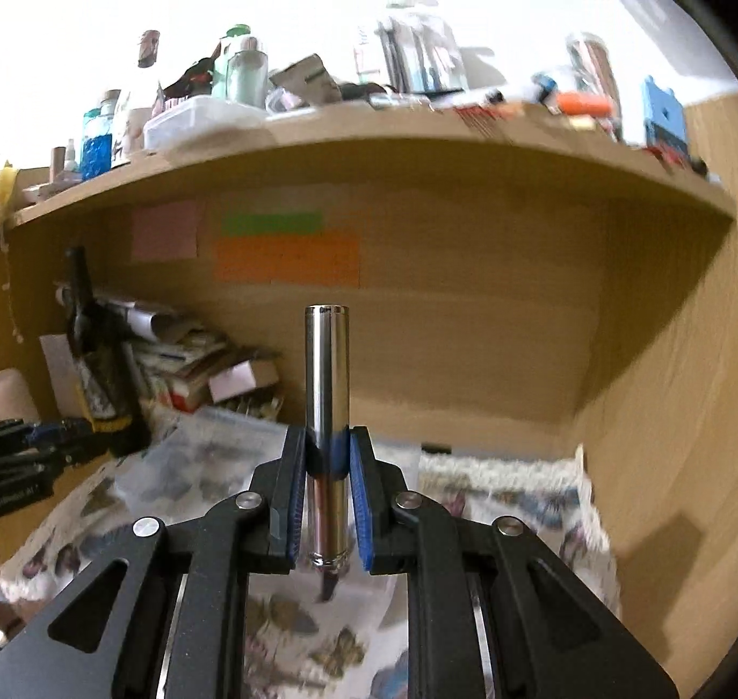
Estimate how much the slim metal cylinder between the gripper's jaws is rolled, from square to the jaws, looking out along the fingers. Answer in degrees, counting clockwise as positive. -1
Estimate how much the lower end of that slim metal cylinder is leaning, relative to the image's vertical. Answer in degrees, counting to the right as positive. 0
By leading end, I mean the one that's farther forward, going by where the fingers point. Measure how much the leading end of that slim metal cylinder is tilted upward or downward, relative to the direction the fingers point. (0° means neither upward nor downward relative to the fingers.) Up by 74 deg
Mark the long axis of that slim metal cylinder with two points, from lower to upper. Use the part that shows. 329,572 and 327,305
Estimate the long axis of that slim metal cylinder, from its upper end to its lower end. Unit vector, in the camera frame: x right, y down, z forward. x=0.01, y=1.00, z=-0.03
